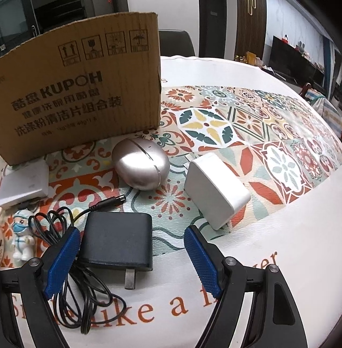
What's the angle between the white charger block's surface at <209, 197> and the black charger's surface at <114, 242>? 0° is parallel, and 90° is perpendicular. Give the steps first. Normal (right, down, forward): (-0.81, 0.42, -0.41)
Other normal: (0.07, -0.66, -0.75)
Result: 88°
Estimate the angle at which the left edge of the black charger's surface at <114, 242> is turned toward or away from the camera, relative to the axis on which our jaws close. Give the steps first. Normal (right, down, forward): (0.07, -0.66, -0.75)
Line between the fingertips: (0.97, 0.01, 0.24)
Result: 7° away
